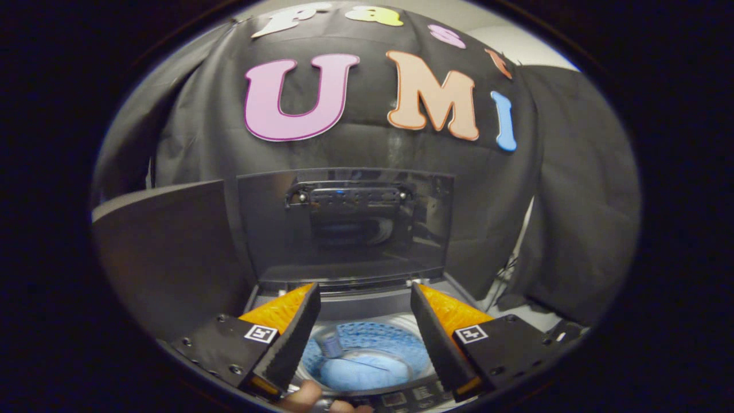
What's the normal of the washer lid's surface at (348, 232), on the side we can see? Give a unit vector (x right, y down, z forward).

(0.19, 0.23, -0.95)

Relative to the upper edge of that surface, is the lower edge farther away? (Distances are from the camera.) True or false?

true

